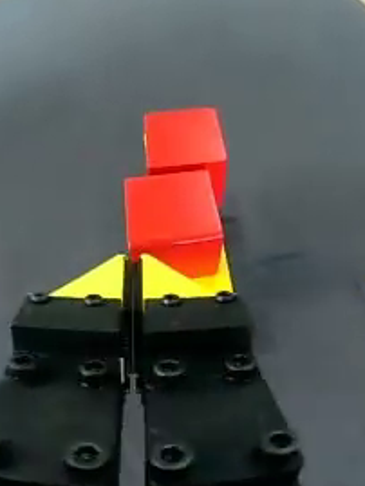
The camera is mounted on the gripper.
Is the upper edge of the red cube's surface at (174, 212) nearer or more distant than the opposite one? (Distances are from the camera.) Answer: More distant
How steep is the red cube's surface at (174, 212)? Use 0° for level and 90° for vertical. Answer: 3 deg
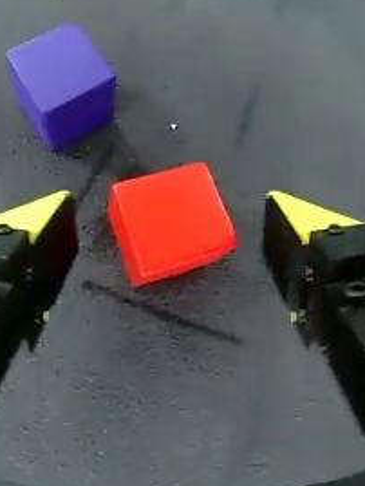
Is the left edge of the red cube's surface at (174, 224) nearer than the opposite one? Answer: Yep
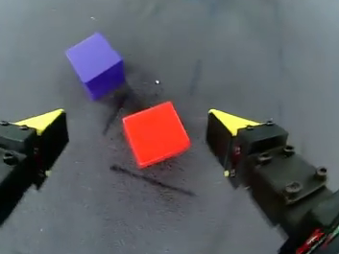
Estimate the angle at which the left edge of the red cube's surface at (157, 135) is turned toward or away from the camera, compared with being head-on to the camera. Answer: Toward by 5 deg
